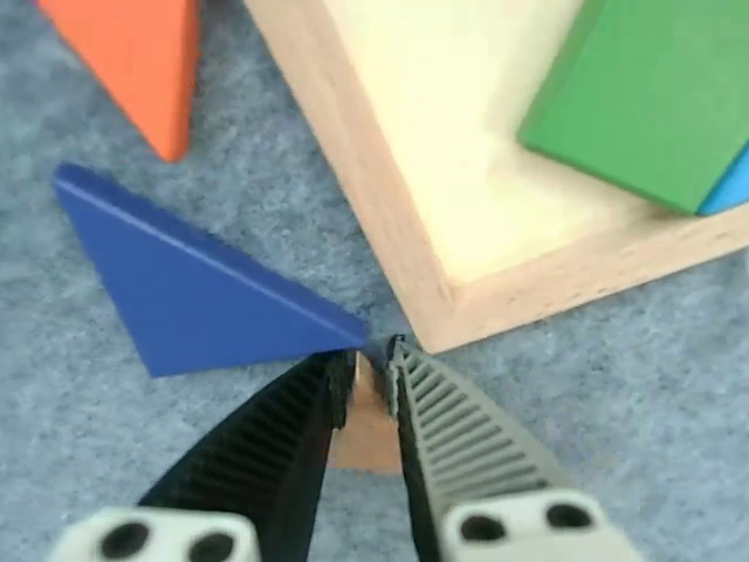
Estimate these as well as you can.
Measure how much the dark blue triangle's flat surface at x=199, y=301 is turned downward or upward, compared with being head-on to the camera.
Downward by 37°.
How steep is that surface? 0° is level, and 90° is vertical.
2°.
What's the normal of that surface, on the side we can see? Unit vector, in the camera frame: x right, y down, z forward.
x=0.03, y=0.55, z=-0.83
